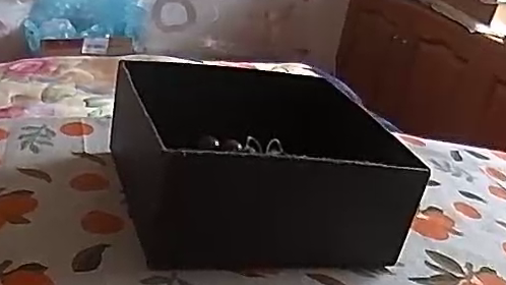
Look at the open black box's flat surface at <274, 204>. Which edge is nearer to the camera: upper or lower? The upper edge
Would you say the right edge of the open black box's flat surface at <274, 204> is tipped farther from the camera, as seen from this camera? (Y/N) Y
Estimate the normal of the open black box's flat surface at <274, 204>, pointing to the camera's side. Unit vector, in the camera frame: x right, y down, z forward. (0.31, 0.43, -0.85)
